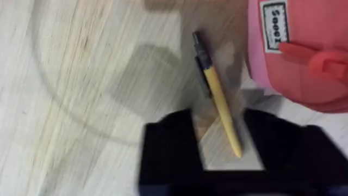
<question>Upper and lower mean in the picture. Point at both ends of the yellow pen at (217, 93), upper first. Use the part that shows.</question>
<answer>(194, 31) and (240, 157)</answer>
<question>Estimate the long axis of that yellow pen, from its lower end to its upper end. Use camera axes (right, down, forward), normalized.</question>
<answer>(-0.39, -0.84, -0.37)</answer>
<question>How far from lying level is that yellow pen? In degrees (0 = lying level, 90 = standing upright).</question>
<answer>0°</answer>
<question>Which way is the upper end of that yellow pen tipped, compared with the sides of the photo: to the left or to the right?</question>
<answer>left</answer>
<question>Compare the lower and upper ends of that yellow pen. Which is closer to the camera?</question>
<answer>upper</answer>
